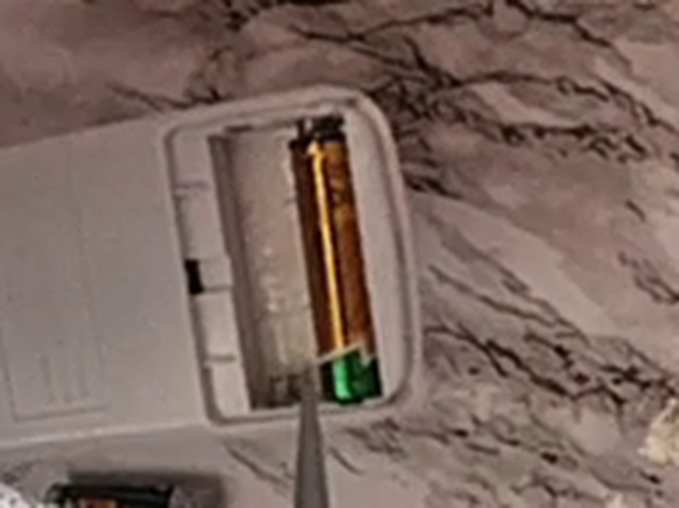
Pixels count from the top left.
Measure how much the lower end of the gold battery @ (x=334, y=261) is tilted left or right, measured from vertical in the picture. 8 deg right.
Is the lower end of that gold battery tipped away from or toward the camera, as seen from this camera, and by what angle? 2 deg away.
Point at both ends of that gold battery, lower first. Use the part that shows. (x=355, y=404) and (x=314, y=119)
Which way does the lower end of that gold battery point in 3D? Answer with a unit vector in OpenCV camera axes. [0.14, 0.99, 0.04]
